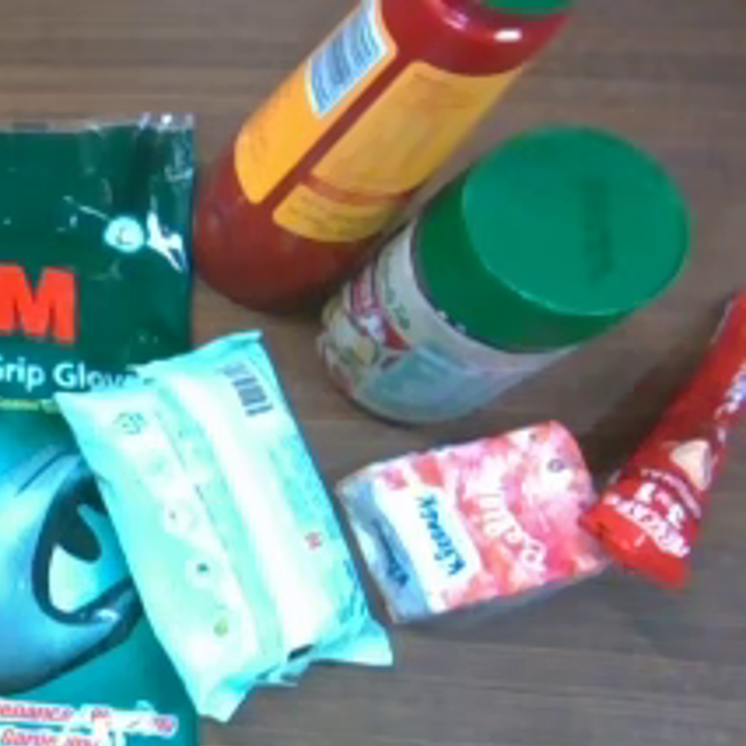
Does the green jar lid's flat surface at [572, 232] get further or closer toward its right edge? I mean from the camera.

Further.

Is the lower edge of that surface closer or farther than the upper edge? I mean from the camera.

Closer.

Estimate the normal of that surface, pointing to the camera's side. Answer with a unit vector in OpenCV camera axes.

[0.49, -0.37, -0.79]

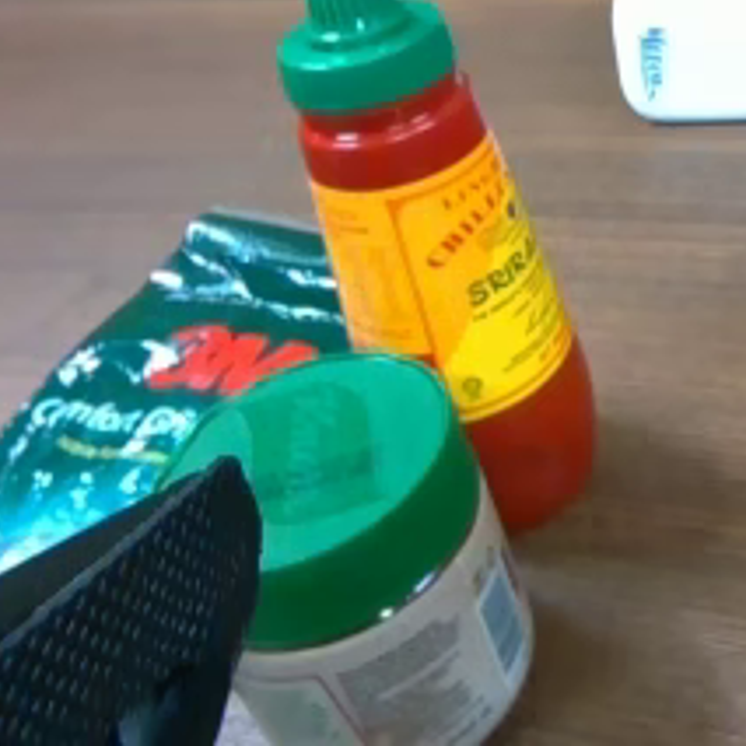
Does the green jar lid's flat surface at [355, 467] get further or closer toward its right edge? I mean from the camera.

Closer.

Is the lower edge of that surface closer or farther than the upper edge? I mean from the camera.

Closer.

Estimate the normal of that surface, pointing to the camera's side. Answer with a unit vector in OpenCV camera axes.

[-0.27, -0.73, -0.63]

